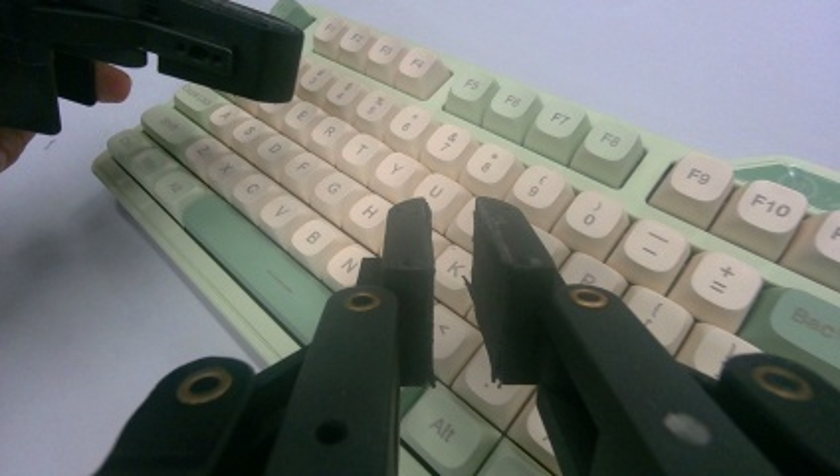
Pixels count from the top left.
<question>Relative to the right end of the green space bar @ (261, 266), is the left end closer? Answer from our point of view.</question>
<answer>No</answer>
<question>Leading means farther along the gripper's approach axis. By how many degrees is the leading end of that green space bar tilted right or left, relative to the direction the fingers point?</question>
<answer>Left by 51 degrees</answer>
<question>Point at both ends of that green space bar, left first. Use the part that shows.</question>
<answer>(192, 203) and (324, 324)</answer>
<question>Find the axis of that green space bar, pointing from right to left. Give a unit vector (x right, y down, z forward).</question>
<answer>x=-0.74, y=-0.48, z=0.47</answer>
